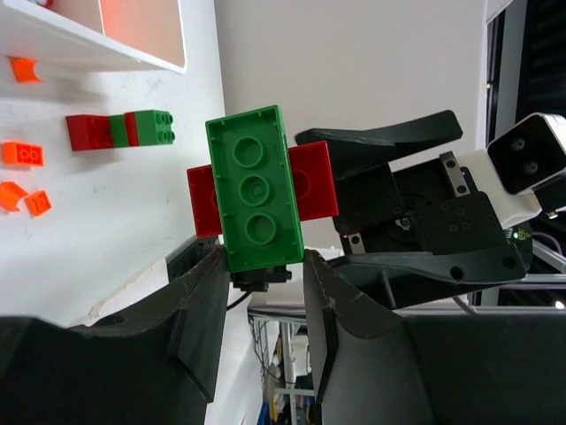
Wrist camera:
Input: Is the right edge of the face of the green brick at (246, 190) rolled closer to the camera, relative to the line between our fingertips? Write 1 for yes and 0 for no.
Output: 1
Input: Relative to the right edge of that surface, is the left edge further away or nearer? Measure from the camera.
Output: further away
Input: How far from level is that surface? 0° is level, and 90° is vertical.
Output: 89 deg
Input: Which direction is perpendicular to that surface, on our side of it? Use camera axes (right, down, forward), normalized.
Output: (-0.17, -0.01, -0.98)
